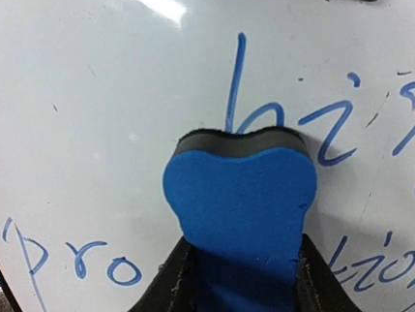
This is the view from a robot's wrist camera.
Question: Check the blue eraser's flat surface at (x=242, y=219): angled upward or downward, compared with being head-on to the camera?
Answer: Down.

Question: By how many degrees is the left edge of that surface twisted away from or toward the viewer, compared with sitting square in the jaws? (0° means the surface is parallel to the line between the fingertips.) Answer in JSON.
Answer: {"direction": "none", "degrees": 0}

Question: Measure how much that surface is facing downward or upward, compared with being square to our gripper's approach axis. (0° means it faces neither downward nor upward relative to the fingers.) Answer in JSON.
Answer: {"direction": "up", "degrees": 19}

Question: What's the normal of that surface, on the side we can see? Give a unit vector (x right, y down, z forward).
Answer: [-0.11, 0.34, -0.93]

